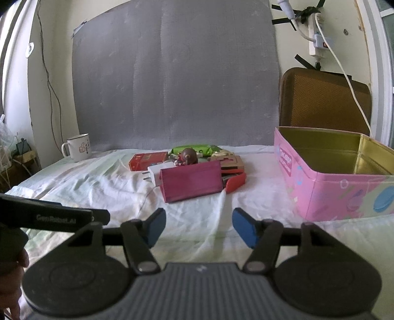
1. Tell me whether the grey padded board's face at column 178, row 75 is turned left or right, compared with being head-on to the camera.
left
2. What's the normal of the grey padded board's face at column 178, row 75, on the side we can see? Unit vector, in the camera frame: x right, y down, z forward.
(-0.19, 0.34, -0.92)
